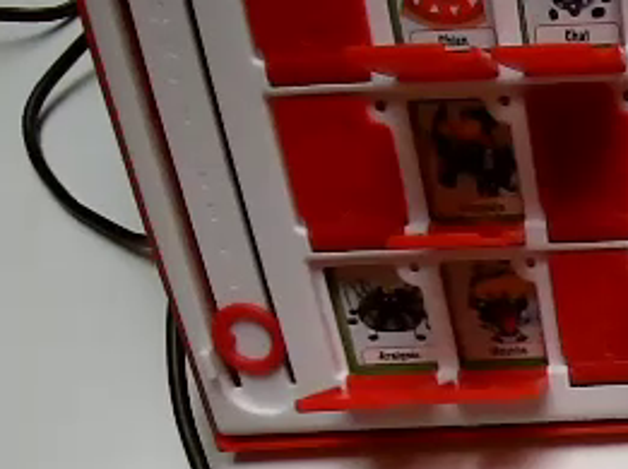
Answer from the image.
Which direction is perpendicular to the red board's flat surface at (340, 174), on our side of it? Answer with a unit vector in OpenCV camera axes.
x=-0.40, y=0.12, z=-0.91
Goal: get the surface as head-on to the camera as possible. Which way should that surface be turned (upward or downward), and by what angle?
Turn it 4 degrees up
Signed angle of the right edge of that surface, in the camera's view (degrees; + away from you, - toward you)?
-22
